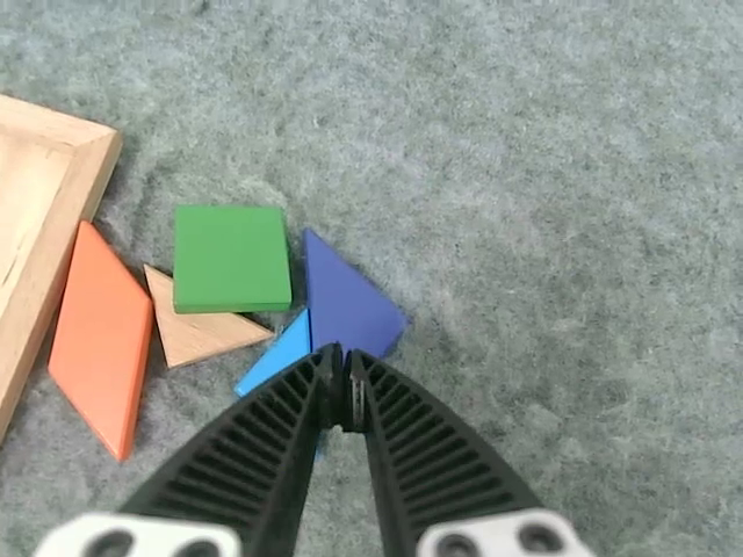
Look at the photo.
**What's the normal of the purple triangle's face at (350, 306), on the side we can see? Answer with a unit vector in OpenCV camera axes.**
x=0.18, y=-0.26, z=-0.95

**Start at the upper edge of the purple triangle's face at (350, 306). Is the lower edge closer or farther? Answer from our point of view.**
closer

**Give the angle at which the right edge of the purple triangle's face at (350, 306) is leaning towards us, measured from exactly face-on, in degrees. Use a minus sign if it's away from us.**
-8

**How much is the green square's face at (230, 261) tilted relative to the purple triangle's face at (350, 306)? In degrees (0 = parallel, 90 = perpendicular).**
6°

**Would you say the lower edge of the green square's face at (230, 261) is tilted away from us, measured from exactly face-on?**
no

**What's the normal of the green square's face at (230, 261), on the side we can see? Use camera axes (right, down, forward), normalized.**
x=0.20, y=-0.35, z=-0.91

